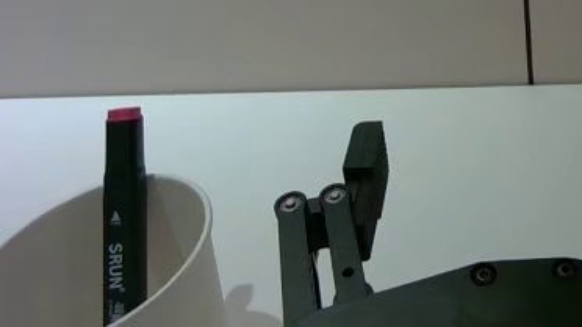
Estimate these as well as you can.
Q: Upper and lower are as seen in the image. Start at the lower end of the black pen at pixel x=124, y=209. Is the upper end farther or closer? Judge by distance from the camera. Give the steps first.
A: Ends: upper x=124, y=108; lower x=123, y=319
Axis, lower to upper (right, down, forward): x=-0.07, y=-0.97, z=-0.22
Result: Closer.
